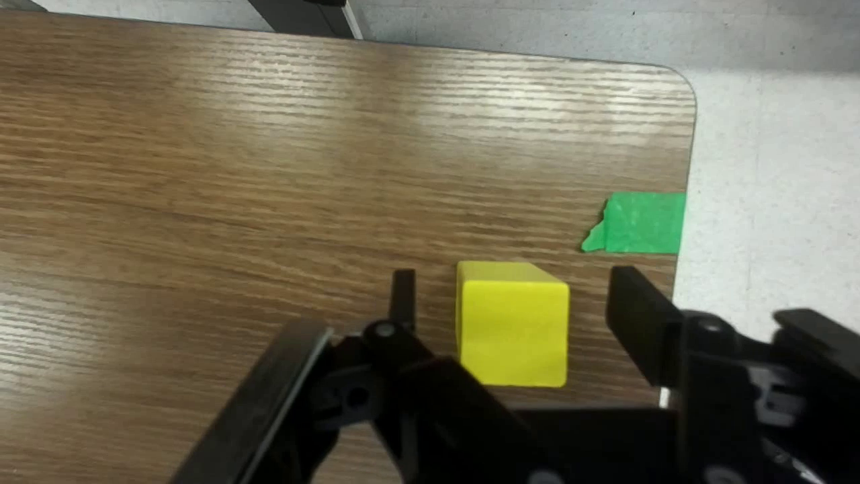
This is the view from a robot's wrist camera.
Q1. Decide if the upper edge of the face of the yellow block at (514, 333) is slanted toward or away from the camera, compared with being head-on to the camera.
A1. toward

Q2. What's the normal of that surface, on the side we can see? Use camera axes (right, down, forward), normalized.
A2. x=0.01, y=0.11, z=-0.99

